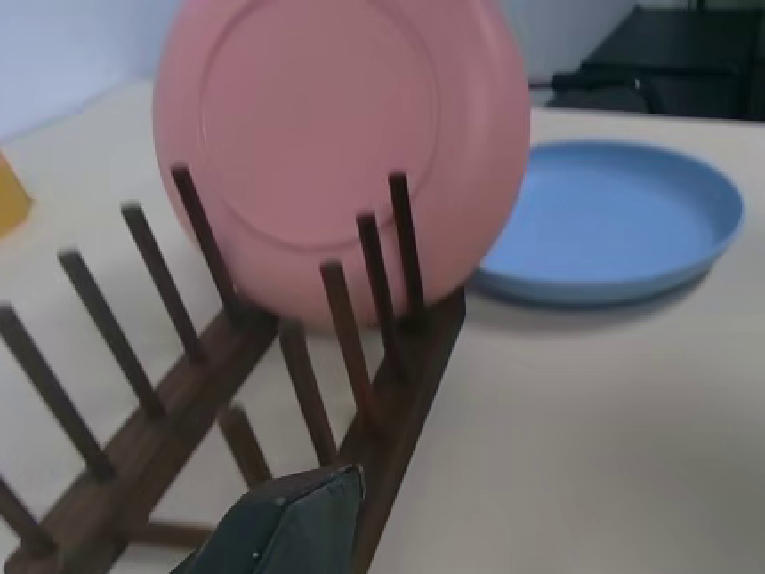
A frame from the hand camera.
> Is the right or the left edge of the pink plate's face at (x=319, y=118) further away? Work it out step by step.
Normal (right, down, forward): [-0.37, 0.07, -0.93]
Result: Left.
